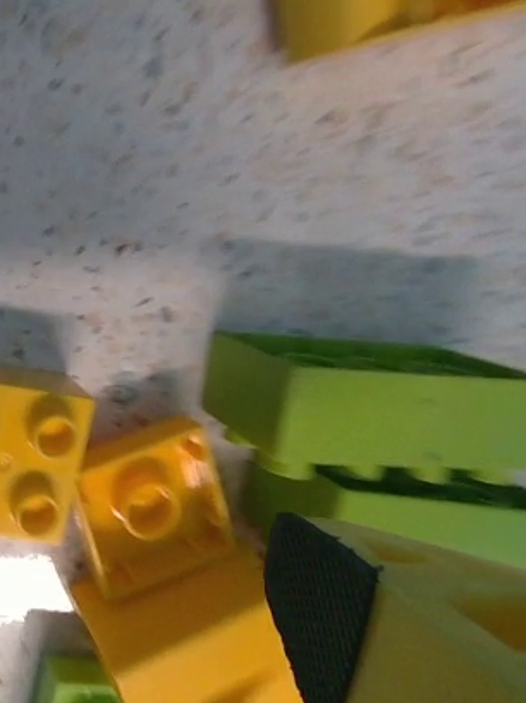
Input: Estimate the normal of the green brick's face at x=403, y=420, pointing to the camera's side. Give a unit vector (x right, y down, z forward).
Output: [0.52, 0.22, -0.82]
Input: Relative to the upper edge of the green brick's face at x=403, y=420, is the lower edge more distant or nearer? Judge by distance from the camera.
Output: more distant
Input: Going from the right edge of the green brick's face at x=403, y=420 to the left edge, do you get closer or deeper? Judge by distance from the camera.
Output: closer
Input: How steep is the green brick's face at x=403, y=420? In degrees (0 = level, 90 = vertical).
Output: 1 deg
